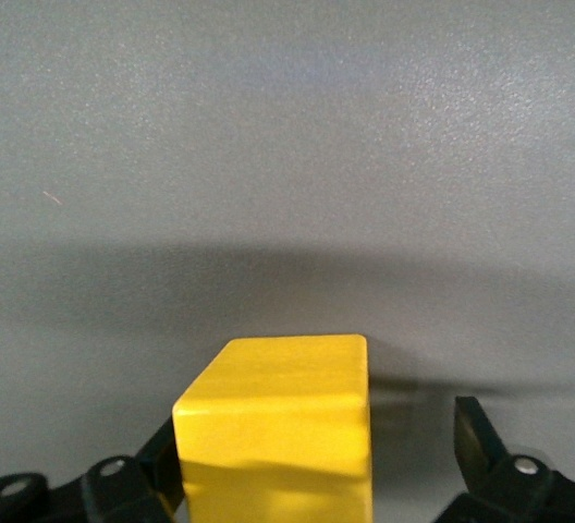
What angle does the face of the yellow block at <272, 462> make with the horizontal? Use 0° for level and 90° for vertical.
1 degree
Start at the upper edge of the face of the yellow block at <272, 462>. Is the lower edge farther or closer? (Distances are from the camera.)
farther
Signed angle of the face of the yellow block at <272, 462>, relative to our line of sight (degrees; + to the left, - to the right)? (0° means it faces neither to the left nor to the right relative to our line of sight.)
11
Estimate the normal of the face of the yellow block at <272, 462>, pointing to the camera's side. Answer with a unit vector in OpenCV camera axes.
(-0.14, 0.14, -0.98)
